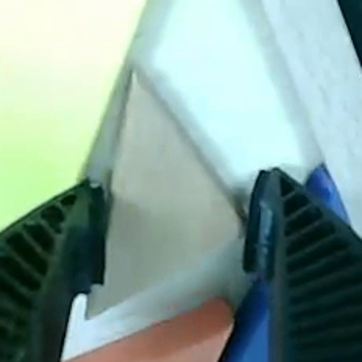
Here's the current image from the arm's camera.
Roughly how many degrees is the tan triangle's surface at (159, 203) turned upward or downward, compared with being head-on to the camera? 30° down
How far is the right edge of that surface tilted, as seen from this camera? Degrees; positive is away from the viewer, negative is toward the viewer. 7
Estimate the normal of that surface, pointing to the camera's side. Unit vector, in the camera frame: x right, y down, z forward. [0.14, 0.47, -0.87]
